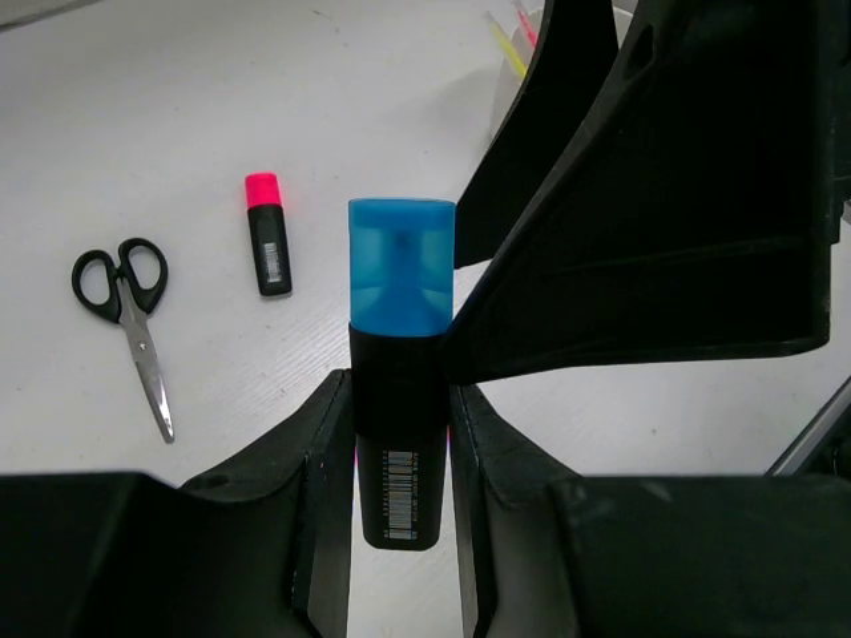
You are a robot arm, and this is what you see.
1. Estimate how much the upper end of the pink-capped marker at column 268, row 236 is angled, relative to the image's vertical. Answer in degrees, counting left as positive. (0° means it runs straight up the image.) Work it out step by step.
Ends: upper column 260, row 174; lower column 276, row 296
Result: 8
